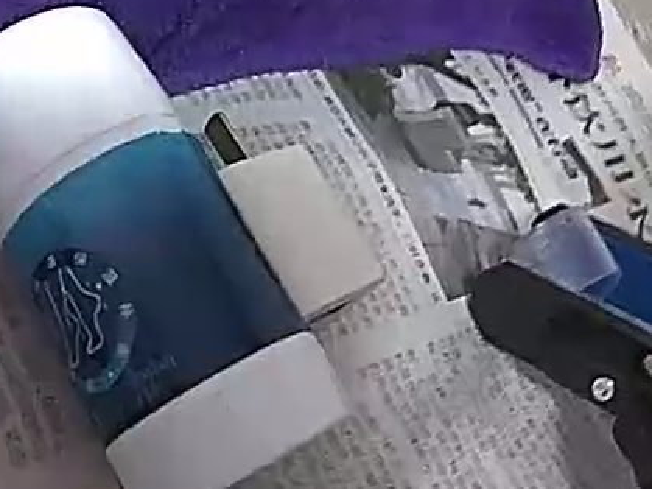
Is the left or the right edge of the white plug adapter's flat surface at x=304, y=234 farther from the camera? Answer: The right edge.
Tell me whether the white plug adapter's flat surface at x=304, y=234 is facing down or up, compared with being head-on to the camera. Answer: Up.
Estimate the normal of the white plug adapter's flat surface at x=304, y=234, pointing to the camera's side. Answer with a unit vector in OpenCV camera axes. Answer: x=0.62, y=-0.49, z=-0.61
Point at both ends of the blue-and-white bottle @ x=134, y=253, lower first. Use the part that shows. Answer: x=252, y=483 and x=1, y=29
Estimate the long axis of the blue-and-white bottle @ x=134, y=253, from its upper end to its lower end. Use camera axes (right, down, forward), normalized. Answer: x=0.52, y=0.83, z=-0.20
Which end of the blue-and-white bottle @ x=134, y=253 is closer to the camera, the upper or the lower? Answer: The lower end.
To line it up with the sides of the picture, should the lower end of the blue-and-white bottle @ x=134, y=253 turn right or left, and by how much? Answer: Turn it 29° left.
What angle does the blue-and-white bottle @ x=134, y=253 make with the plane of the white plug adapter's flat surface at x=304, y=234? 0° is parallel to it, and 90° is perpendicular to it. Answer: 2°.
